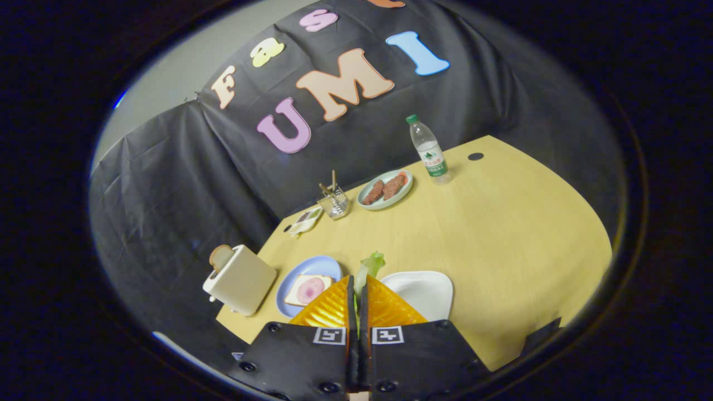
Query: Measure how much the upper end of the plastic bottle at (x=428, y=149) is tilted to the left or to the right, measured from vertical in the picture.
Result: 26° left
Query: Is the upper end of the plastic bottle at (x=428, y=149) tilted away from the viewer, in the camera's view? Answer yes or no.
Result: no
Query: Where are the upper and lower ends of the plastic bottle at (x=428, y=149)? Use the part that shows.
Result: (x=410, y=115) and (x=444, y=183)
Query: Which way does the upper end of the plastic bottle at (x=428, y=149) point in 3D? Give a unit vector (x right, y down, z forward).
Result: x=-0.47, y=-0.85, z=-0.26
